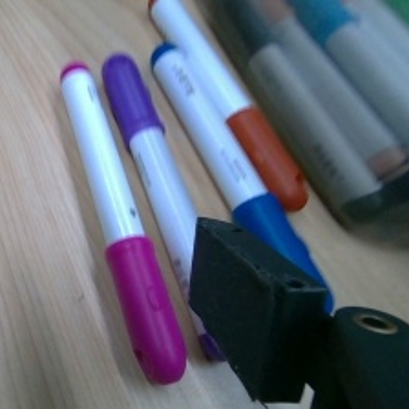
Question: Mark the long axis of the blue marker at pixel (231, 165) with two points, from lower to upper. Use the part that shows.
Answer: (312, 289) and (155, 50)

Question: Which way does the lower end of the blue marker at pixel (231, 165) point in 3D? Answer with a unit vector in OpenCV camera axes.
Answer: (0.46, 0.83, -0.33)

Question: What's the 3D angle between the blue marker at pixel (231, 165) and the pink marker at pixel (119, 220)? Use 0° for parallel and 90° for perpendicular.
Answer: 8°

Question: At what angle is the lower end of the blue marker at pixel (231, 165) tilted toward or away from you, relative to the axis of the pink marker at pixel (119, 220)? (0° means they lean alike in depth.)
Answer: 5° away from me

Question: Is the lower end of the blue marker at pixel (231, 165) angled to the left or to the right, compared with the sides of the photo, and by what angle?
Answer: 33° to the right

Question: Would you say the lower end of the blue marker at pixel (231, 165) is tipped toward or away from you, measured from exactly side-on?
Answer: toward me

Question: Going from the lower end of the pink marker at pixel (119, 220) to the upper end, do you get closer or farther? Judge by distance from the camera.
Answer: farther

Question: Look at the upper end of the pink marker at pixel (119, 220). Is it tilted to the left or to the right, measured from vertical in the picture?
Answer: to the left

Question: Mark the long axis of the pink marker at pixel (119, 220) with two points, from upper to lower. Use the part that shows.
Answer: (71, 63) and (169, 383)

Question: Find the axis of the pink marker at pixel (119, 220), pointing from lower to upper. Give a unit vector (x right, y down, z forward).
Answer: (-0.35, -0.85, 0.39)

